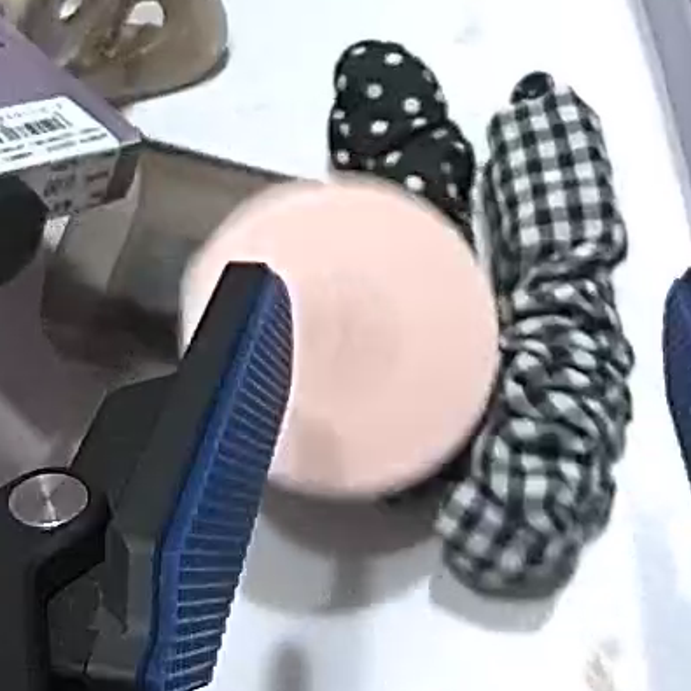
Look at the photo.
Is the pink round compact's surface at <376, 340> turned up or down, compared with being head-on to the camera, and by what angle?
2 degrees down.
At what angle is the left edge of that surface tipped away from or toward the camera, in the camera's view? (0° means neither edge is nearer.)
6 degrees toward.
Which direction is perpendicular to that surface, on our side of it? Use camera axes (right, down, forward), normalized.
[0.08, 0.04, -1.00]
